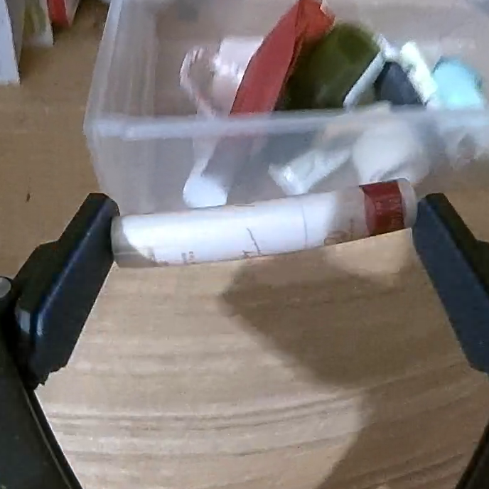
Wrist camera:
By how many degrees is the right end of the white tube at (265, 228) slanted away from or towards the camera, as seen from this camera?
5 degrees away
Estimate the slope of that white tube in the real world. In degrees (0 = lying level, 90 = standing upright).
7 degrees
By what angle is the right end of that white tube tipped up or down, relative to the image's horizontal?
8 degrees up
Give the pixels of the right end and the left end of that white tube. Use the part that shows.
(416, 200) and (112, 245)
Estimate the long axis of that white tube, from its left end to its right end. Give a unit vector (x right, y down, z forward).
(0.99, -0.14, 0.03)
